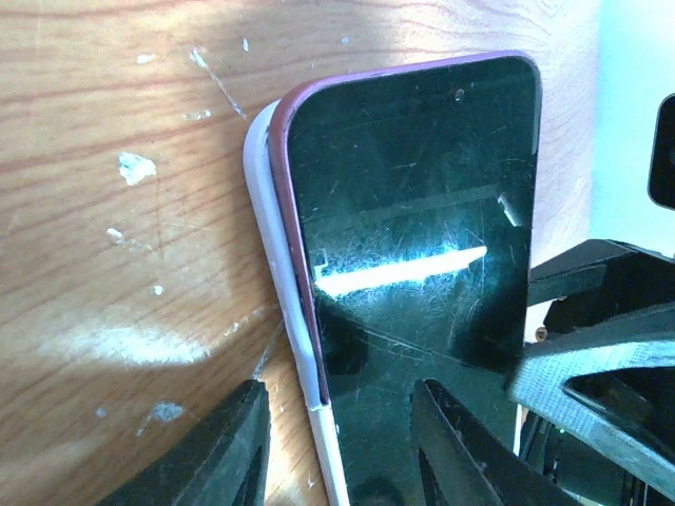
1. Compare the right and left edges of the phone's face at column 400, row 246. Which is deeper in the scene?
the right edge
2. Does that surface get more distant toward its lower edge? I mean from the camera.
yes
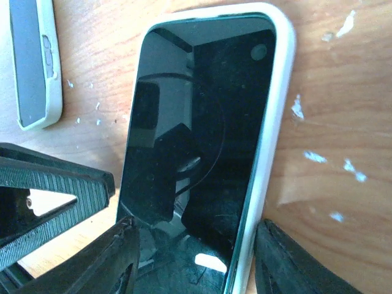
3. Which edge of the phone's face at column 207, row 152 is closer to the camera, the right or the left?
the right edge
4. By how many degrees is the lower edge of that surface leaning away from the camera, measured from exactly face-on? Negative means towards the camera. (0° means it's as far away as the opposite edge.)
1
